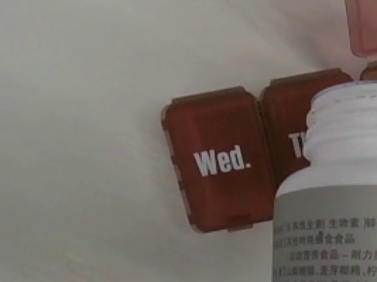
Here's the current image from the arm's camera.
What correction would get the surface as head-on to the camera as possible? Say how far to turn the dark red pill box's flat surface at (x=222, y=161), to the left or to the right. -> Turn it 10 degrees right.
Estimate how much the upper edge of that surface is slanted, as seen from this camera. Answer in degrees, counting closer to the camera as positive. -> 4
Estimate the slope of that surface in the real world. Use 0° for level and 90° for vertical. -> 1 degree.
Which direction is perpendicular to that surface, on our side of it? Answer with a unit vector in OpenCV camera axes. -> (-0.22, 0.04, -0.97)
